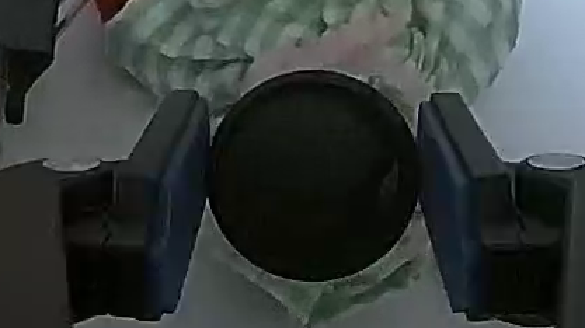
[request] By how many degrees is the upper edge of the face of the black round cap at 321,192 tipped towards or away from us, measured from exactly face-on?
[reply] towards us by 8°
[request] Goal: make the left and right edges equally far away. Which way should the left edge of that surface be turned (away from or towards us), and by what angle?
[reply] 0°
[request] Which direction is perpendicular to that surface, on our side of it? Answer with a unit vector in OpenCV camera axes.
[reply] (-0.03, 0.11, -0.99)
